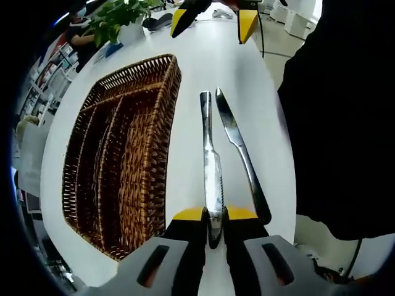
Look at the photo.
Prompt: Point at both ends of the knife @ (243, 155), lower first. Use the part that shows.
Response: (267, 224) and (214, 89)

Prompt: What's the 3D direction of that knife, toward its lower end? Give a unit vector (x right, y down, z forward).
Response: (0.26, 0.89, -0.36)

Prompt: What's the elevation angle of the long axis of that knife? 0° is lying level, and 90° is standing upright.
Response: 0 deg.

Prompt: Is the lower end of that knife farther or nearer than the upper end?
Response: Nearer.

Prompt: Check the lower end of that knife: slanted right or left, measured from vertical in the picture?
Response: Right.

